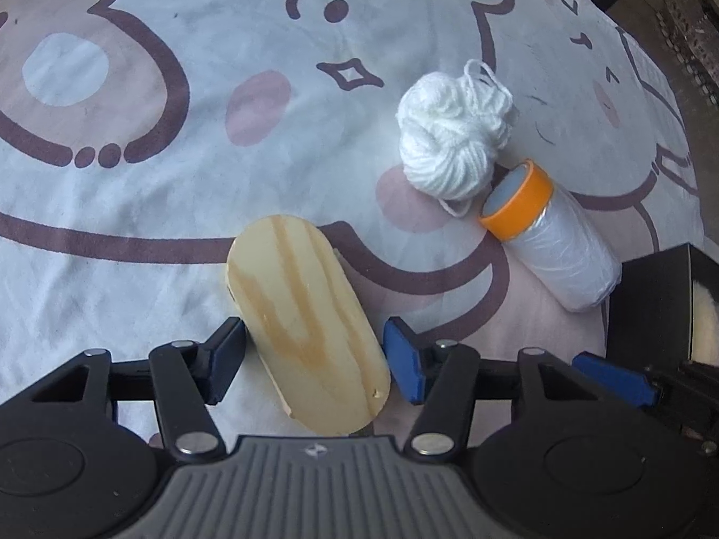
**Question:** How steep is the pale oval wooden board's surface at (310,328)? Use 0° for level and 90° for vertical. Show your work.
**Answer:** Normal (right, down, forward): (0.20, -0.14, -0.97)
Up: (0.30, -0.17, -0.94)
Result: 6°

